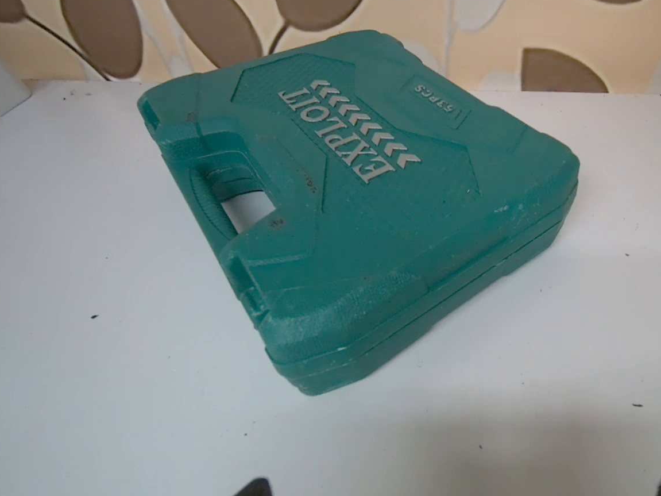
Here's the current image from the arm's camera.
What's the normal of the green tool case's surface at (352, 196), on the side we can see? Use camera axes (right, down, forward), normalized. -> x=-0.20, y=-0.69, z=-0.69
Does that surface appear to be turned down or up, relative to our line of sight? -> up
